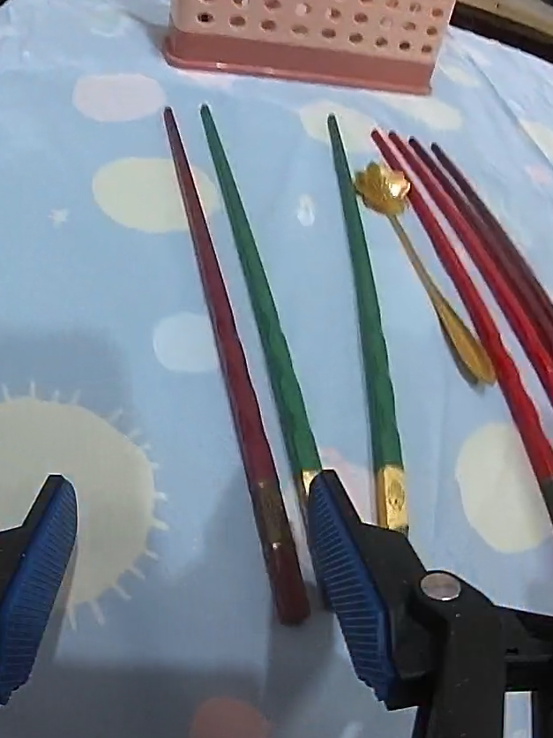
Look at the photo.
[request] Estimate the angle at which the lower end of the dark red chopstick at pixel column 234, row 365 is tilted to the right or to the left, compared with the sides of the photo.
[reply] 14 degrees to the right
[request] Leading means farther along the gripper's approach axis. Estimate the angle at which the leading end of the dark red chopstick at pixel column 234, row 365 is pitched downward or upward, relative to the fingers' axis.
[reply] 38 degrees upward
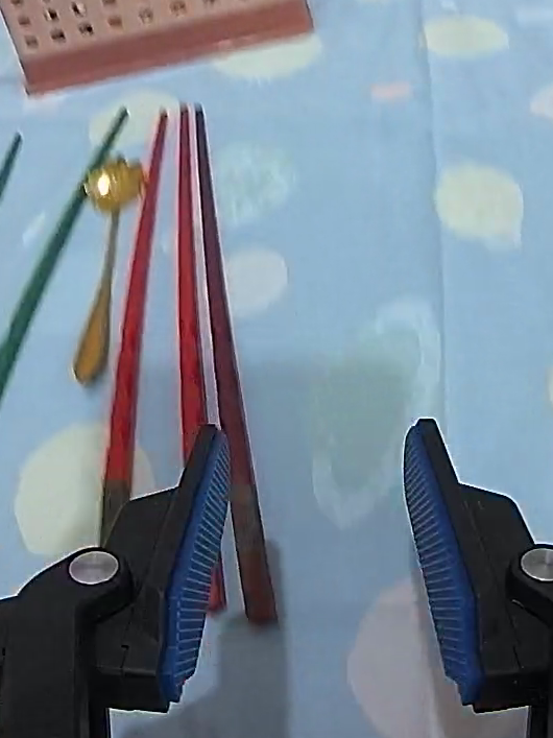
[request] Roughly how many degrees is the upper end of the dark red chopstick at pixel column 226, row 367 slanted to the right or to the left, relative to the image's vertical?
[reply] 7 degrees to the left
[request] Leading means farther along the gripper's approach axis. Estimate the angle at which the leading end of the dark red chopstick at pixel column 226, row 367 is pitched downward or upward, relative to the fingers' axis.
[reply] 31 degrees upward
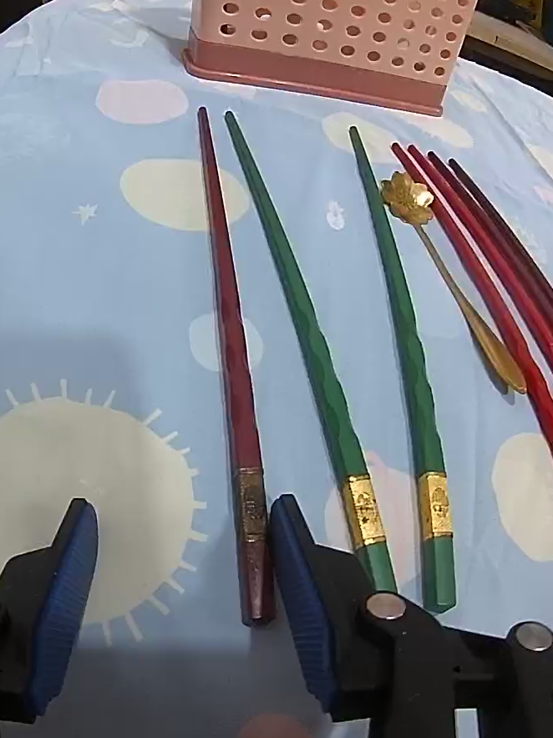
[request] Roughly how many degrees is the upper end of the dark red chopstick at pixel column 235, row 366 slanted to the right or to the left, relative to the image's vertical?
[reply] 6 degrees to the left
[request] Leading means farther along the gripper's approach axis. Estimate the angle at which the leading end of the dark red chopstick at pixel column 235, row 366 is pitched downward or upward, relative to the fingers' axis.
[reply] 40 degrees upward
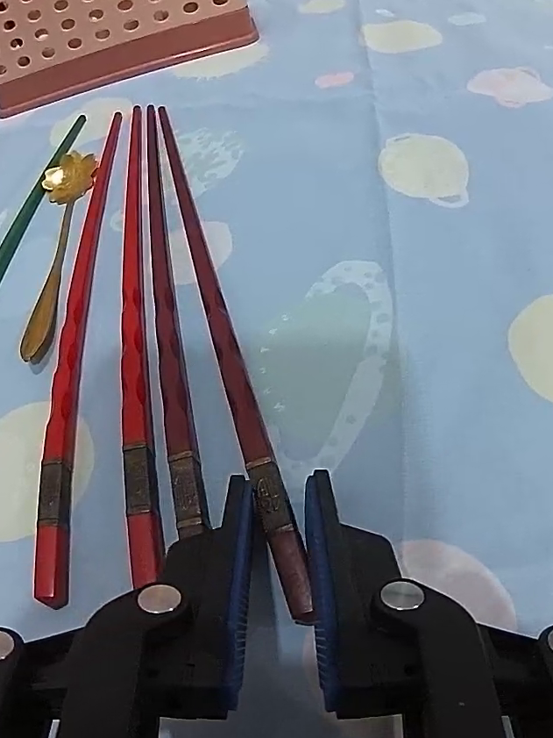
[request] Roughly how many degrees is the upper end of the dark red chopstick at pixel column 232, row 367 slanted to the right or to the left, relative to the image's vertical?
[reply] 16 degrees to the left
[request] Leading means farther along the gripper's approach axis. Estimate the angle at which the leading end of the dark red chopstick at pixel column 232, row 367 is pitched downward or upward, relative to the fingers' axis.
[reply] 36 degrees upward
